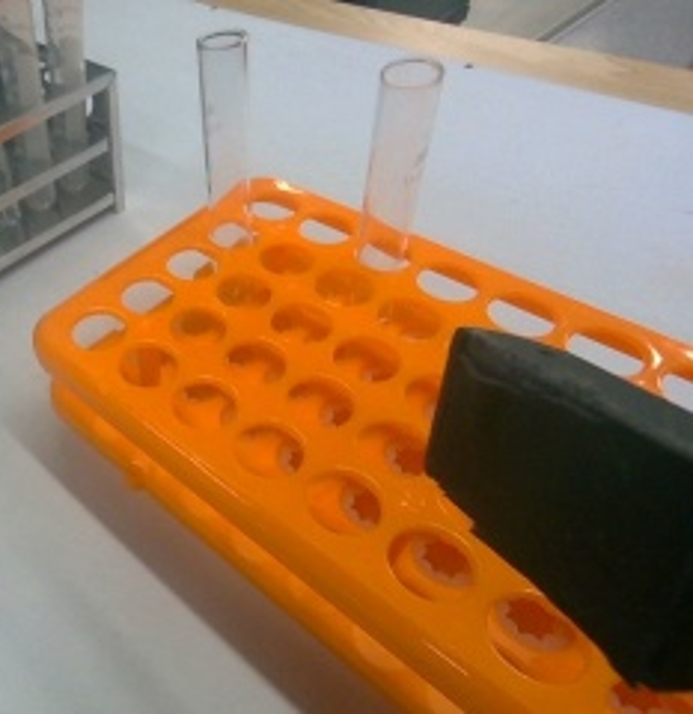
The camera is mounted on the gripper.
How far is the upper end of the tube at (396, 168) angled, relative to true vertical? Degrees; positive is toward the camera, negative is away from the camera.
11
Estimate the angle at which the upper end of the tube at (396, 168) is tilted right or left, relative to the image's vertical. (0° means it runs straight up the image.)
10 deg right
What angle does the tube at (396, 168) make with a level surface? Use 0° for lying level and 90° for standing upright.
79 deg
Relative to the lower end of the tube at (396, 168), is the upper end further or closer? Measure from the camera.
closer
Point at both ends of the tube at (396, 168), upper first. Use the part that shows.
(415, 57) and (378, 269)
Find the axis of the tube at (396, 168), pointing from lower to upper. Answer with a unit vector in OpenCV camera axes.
x=0.07, y=-0.56, z=-0.83
